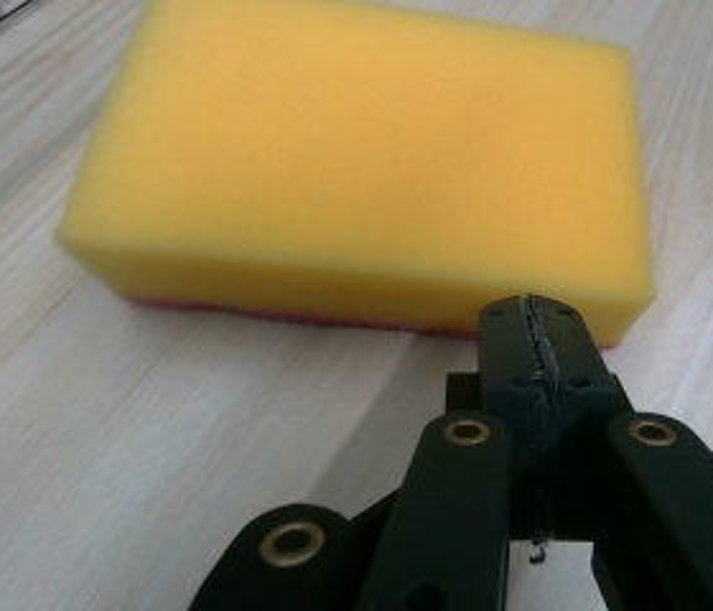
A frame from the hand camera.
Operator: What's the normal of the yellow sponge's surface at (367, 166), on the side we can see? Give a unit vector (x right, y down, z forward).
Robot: [-0.03, -0.38, -0.93]
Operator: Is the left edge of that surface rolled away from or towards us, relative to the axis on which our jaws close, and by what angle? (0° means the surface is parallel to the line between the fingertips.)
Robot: 9 degrees towards us
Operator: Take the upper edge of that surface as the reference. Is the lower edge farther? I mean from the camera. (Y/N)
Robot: N
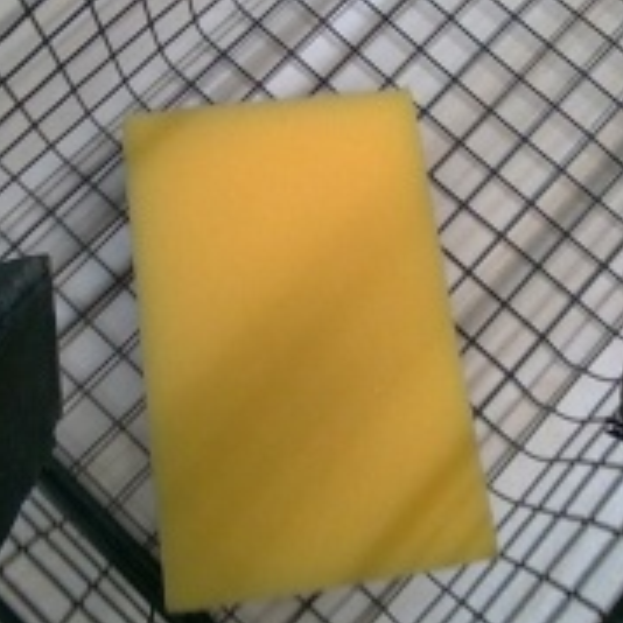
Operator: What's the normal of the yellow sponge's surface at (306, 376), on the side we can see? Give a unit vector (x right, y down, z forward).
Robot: [0.07, -0.14, -0.99]
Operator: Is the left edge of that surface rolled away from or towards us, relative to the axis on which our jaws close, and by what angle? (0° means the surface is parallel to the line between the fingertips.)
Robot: 2 degrees towards us
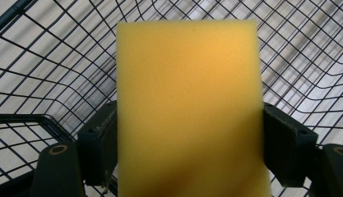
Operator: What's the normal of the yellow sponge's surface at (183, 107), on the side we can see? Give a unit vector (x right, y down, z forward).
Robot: [0.04, -0.03, -1.00]
